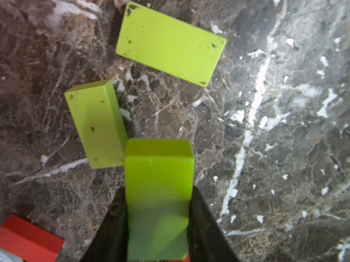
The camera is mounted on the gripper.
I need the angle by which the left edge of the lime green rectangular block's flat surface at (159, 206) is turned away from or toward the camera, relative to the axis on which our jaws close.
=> 0°
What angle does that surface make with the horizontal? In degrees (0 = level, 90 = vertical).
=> 6°
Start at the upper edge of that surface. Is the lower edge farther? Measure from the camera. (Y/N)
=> Y
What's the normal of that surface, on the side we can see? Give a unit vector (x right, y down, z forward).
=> x=0.08, y=0.49, z=-0.87
